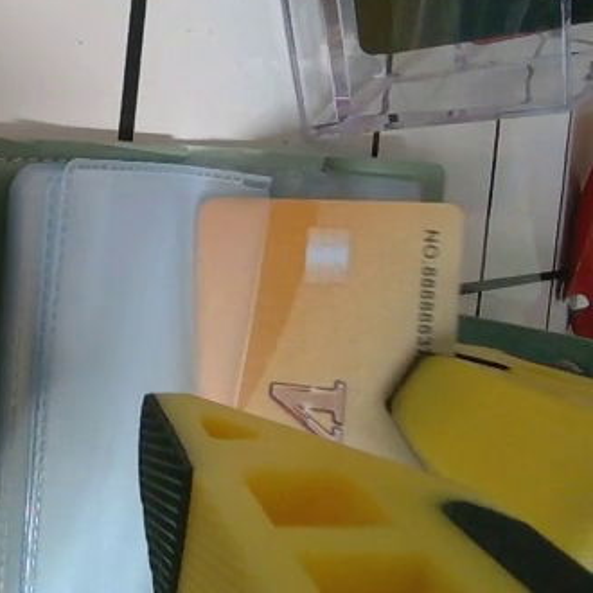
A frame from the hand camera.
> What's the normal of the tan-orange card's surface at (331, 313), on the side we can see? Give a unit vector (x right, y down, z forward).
x=0.29, y=0.28, z=-0.92
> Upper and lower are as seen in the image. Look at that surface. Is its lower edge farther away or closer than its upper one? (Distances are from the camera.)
Farther away.
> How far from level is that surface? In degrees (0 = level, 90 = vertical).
44 deg.
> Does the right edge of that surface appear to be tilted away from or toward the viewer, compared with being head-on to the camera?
Away.
